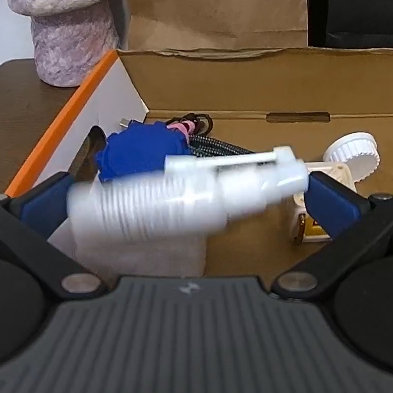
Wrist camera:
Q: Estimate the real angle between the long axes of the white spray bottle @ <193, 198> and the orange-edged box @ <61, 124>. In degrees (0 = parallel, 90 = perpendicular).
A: 64°.
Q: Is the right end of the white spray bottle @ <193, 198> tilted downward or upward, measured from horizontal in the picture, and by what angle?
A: Upward by 13°.
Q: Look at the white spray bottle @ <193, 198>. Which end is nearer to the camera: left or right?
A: The left end.
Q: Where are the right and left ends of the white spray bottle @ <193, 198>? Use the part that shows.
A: <315, 164> and <69, 223>
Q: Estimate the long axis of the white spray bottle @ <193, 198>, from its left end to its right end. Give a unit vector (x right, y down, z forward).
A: [0.94, -0.23, 0.25]
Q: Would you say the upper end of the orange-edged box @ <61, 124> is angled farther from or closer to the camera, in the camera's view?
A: Farther from the camera.
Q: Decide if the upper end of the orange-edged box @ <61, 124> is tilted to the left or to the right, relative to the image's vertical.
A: To the right.
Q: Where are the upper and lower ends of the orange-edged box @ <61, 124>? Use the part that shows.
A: <114, 51> and <12, 198>
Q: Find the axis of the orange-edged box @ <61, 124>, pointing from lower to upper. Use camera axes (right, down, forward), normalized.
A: [0.12, -0.72, 0.68]
